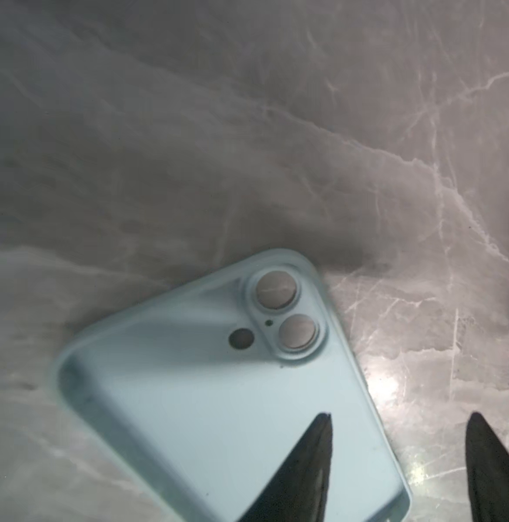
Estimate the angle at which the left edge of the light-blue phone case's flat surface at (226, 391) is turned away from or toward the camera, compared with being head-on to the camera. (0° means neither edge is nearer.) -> 0 degrees
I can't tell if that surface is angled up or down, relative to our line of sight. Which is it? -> down
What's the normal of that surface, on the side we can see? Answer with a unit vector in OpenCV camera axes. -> x=0.01, y=0.25, z=-0.97
